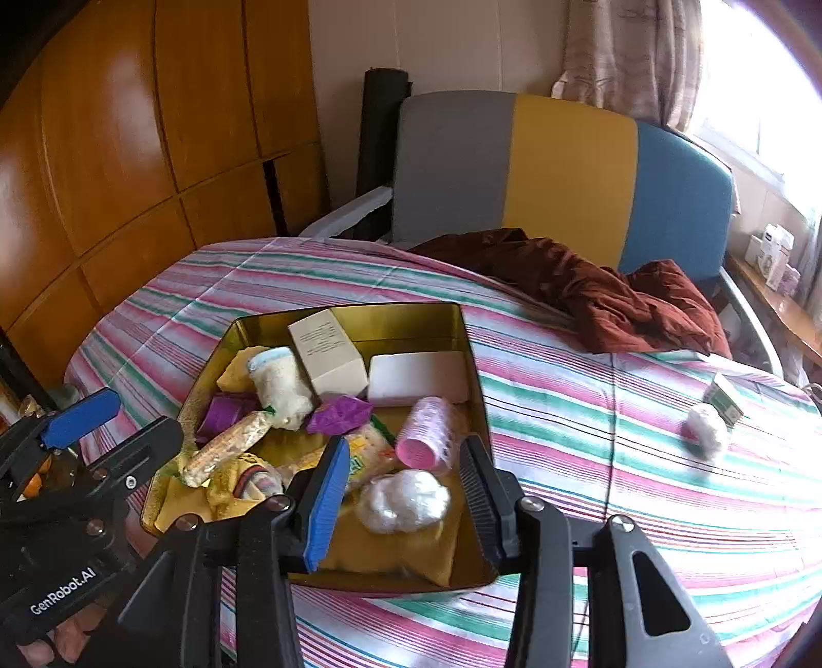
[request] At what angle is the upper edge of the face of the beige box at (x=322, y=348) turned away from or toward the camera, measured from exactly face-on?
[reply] 49° away.
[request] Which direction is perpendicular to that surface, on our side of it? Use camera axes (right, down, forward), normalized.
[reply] (-0.06, -0.76, -0.65)
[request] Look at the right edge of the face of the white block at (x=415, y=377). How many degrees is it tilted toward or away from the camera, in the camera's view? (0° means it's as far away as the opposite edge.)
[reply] 3° toward.
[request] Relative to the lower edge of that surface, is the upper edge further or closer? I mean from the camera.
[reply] Further.
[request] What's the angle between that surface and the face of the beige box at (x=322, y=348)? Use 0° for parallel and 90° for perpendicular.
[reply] 3°.
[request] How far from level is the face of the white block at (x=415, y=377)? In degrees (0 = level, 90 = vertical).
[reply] 4°.
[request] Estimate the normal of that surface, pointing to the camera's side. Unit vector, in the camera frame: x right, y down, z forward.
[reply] (-0.06, -0.72, -0.69)
